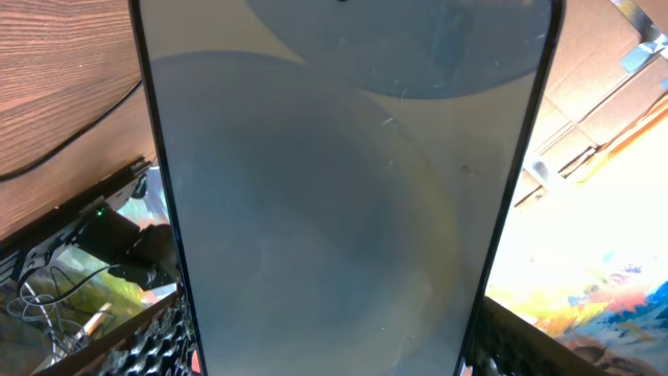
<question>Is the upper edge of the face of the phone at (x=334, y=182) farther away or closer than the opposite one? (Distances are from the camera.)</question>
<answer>Closer.</answer>
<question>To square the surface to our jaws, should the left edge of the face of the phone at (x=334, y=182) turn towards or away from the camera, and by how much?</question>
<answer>Turn it 3 degrees towards the camera.</answer>
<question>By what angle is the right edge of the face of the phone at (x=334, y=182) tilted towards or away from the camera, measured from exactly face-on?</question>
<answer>4 degrees towards the camera.</answer>
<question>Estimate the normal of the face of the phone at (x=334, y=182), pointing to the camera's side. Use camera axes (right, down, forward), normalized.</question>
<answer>(-0.06, 0.38, -0.92)</answer>
